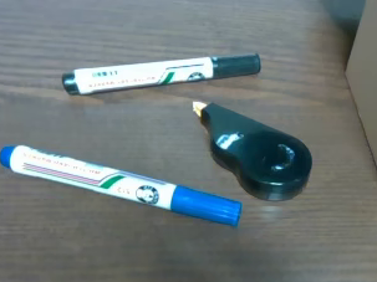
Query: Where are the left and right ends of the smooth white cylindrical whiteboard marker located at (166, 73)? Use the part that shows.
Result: (62, 84) and (260, 63)
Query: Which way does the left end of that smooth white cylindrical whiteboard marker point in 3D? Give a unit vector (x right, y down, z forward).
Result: [-0.97, 0.17, -0.14]
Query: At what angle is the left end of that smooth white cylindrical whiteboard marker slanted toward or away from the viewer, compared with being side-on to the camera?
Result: Toward the viewer by 7 degrees
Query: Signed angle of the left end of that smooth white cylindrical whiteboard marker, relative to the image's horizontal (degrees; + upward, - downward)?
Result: -6
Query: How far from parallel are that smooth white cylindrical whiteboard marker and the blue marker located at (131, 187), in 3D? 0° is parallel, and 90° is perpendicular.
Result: 32 degrees
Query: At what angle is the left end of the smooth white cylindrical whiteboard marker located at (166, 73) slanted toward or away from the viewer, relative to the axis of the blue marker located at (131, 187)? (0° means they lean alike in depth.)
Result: Toward the viewer by 26 degrees
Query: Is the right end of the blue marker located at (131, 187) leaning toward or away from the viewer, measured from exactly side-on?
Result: Toward the viewer
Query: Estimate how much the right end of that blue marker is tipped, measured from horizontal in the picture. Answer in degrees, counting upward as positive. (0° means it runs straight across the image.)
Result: -14
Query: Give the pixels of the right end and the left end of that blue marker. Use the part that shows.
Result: (240, 215) and (0, 153)
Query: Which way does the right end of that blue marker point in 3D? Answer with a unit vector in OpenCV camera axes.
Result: [0.94, 0.23, -0.25]
